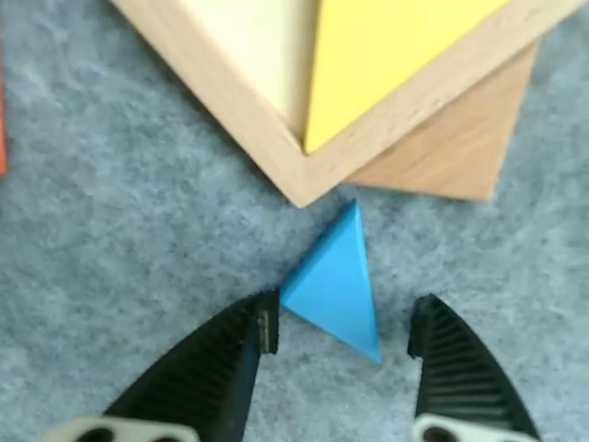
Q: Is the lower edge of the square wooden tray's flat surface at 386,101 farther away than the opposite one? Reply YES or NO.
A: YES
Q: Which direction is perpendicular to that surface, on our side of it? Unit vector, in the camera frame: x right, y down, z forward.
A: x=-0.07, y=0.44, z=-0.90
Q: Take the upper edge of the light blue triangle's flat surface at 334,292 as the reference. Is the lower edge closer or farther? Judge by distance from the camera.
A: Farther
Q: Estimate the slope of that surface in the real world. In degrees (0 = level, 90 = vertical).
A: 7 degrees
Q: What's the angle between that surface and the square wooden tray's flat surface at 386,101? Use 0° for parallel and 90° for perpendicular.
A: 8 degrees
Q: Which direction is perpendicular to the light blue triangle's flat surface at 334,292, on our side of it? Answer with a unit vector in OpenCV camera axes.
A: x=-0.12, y=0.32, z=-0.94
